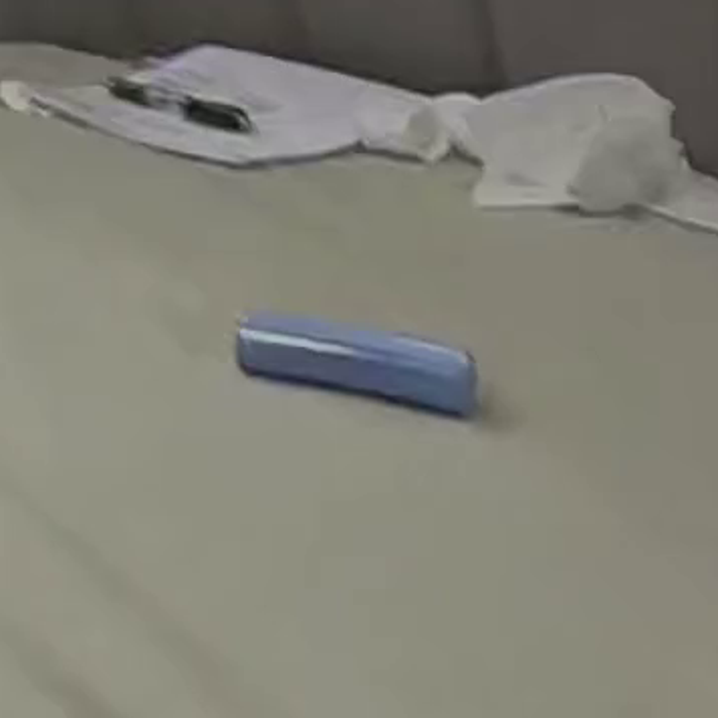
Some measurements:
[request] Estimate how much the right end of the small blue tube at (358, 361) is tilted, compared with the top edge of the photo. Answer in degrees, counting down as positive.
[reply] 10
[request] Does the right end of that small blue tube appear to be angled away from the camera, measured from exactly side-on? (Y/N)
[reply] N
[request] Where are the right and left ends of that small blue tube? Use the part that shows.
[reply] (478, 385) and (237, 341)
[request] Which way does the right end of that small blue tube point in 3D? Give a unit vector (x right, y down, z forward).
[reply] (0.96, 0.13, -0.26)
